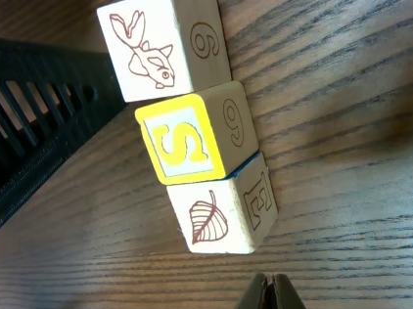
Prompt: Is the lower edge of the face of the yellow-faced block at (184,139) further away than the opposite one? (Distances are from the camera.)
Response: yep

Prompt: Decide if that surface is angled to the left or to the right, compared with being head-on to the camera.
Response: left

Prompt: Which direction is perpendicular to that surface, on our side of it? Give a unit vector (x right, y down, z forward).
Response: (-0.47, 0.31, -0.83)

